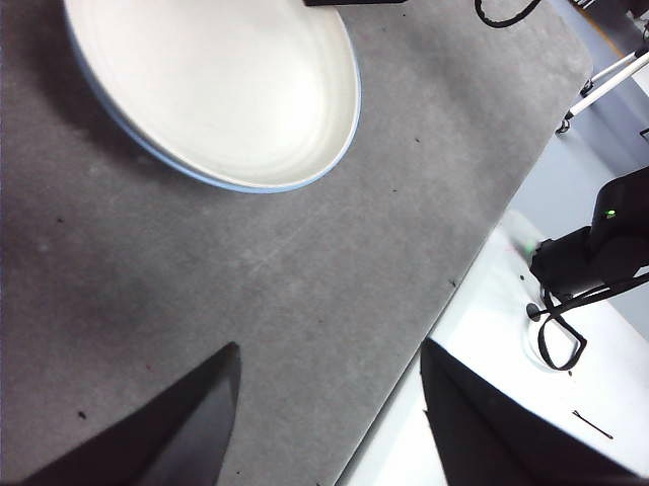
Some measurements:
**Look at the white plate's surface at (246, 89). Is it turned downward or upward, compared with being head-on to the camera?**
Upward.

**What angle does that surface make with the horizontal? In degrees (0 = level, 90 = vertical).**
12 degrees.

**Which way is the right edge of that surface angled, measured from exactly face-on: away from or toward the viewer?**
Away from the viewer.

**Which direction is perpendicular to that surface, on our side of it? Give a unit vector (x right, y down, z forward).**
x=0.51, y=-0.16, z=-0.85

